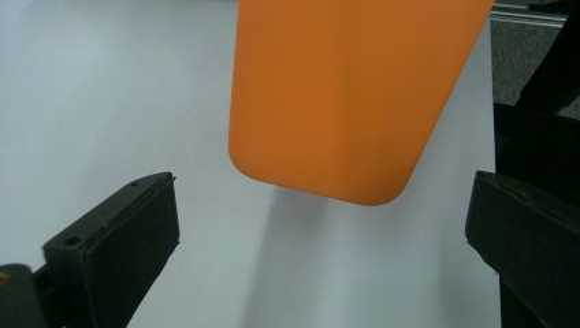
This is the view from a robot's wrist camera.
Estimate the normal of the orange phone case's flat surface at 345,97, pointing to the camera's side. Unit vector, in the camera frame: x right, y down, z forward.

[-0.15, 0.50, -0.85]

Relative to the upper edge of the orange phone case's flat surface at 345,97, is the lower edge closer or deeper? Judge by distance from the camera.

deeper

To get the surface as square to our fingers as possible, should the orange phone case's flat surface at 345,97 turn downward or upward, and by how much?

turn it up by 12 degrees

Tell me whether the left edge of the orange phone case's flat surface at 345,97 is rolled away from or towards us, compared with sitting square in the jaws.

away

